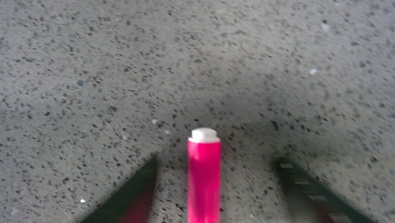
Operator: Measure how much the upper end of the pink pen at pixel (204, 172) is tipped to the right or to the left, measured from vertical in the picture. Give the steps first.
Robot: Ends: upper (203, 127); lower (205, 222)
Result: 1 degree left
